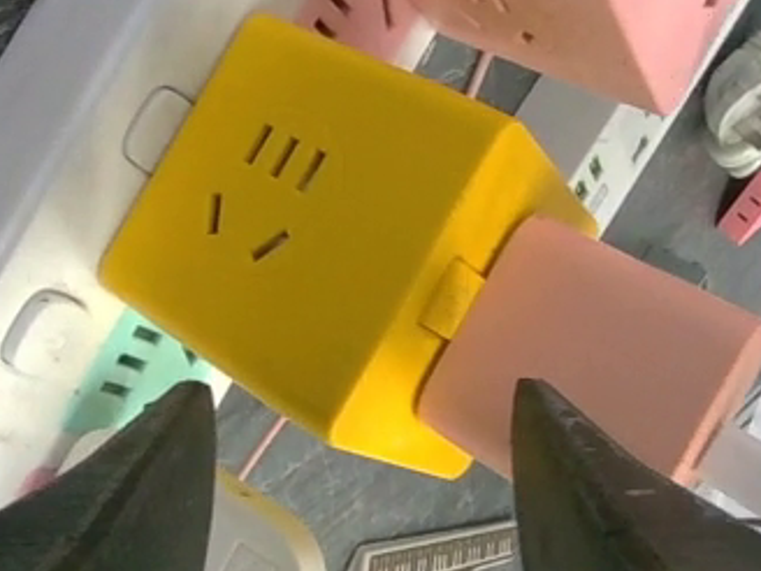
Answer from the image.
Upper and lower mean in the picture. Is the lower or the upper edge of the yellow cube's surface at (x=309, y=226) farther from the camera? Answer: the upper edge
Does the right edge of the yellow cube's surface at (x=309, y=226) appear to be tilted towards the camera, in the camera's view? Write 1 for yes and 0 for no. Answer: 1
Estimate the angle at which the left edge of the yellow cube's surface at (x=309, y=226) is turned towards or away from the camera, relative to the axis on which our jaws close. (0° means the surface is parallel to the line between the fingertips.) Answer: 25° away from the camera
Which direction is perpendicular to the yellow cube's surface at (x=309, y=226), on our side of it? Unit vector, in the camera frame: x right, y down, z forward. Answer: [-0.41, -0.25, -0.88]
